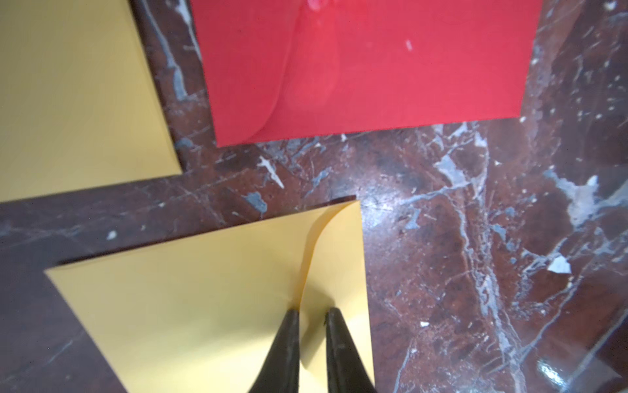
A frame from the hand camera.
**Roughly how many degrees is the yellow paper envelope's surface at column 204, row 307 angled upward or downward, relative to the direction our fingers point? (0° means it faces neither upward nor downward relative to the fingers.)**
11 deg up

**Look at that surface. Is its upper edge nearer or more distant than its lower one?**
nearer

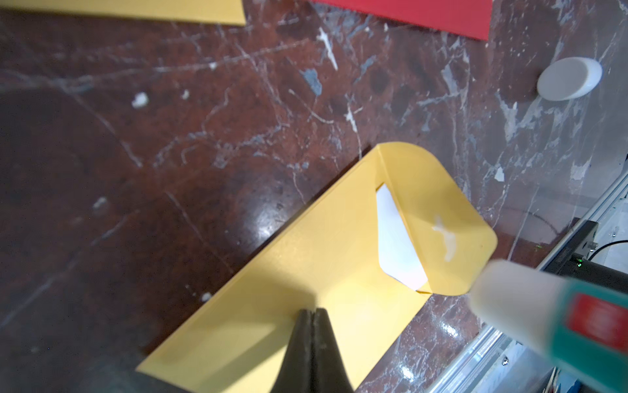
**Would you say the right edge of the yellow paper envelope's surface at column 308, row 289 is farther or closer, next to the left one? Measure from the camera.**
farther

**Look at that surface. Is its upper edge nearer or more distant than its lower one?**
nearer

